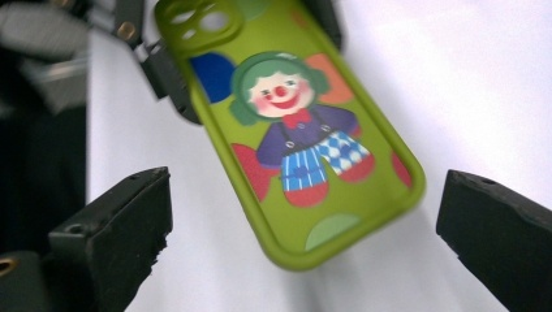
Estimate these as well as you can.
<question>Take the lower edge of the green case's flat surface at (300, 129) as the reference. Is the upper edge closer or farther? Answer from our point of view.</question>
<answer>Farther</answer>
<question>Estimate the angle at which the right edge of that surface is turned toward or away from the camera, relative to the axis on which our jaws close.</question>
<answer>Away by 1 deg</answer>
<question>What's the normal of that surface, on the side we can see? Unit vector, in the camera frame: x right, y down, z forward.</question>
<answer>(0.03, -0.36, -0.93)</answer>
